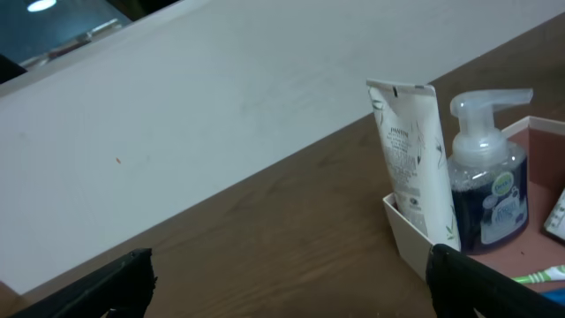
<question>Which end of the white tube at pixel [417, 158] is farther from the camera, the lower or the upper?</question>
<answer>Lower.</answer>
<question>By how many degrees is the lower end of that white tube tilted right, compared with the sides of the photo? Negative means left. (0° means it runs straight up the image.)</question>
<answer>13</answer>
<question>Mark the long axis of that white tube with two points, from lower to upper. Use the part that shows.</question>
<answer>[438, 251] and [397, 70]</answer>
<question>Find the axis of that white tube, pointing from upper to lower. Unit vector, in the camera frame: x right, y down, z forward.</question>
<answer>x=0.35, y=0.88, z=0.33</answer>
